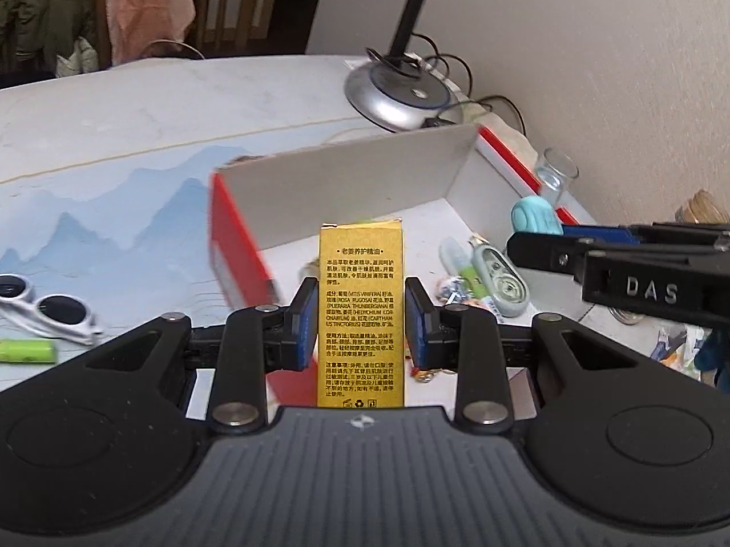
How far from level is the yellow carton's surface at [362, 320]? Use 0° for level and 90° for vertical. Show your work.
Normal (right, down, forward): (-0.01, -0.12, -0.99)
Up: (0.28, -0.55, -0.79)
Result: 32°.
